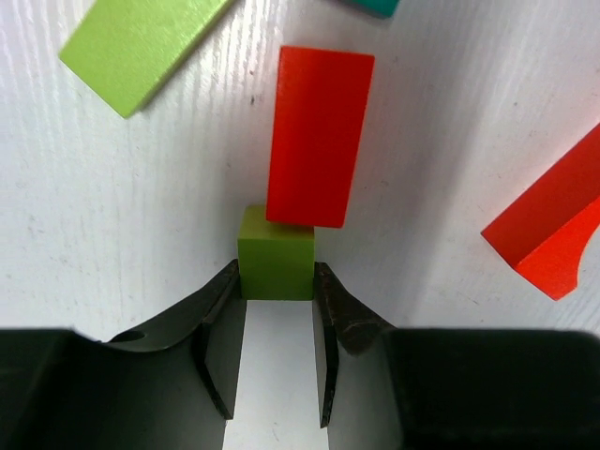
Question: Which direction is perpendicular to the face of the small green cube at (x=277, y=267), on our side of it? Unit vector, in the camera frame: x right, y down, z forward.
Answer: [-0.02, 0.47, -0.88]

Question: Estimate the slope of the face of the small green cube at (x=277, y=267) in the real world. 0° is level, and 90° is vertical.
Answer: 1°

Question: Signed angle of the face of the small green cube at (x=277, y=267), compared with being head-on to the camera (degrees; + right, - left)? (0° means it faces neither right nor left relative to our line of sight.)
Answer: -5

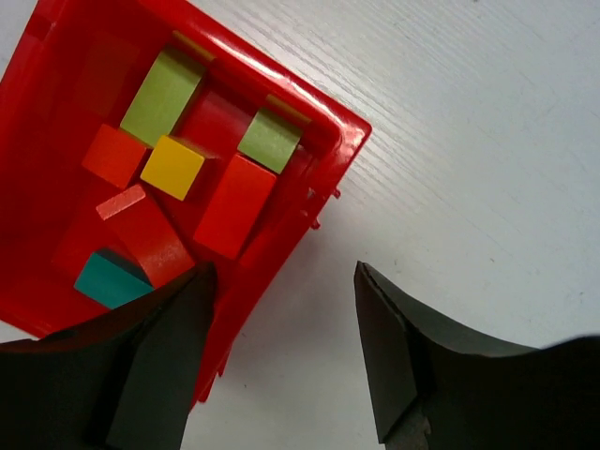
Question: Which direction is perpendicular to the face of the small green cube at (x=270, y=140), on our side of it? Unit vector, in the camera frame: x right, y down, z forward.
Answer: [0.00, 0.18, -0.98]

